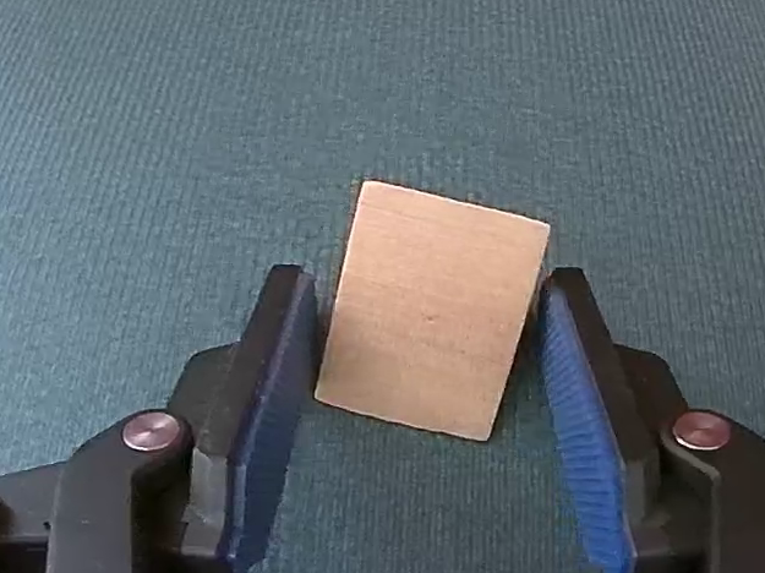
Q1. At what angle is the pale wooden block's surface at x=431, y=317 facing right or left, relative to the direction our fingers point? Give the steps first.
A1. Normal (right, down, forward): (-0.17, 0.23, -0.96)
Fingers: (0.05, -0.50, 0.86)
Result: Left by 7°.

